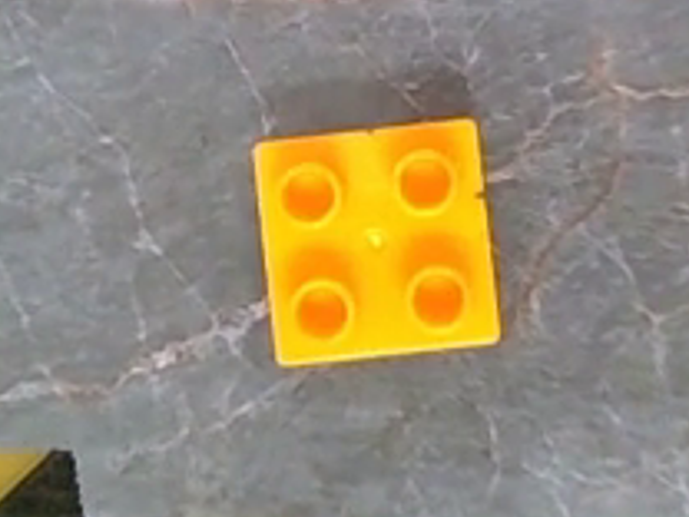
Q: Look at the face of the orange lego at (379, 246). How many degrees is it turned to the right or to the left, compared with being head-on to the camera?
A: left by 5°
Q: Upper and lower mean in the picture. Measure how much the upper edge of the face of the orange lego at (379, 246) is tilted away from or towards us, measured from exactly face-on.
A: towards by 7°
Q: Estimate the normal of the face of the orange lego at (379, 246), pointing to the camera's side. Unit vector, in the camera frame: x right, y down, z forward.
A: [-0.11, 0.12, -0.99]
